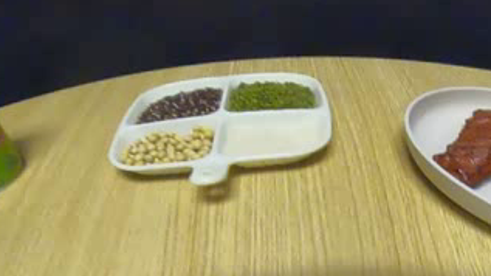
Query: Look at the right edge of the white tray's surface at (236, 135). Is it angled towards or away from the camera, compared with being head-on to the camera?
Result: Towards the camera.
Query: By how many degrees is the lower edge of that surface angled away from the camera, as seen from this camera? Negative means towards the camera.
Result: -59
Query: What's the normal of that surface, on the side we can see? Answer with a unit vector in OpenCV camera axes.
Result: x=-0.13, y=-0.84, z=-0.52
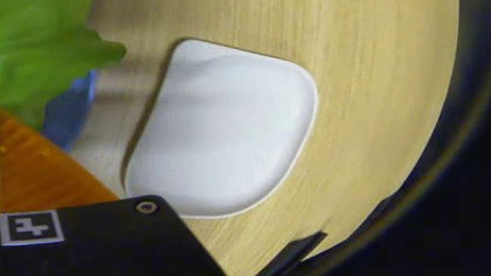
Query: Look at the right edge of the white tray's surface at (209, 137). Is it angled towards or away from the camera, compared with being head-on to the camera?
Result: Away from the camera.
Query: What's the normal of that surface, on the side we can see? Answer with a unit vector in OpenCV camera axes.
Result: x=0.45, y=0.19, z=-0.87
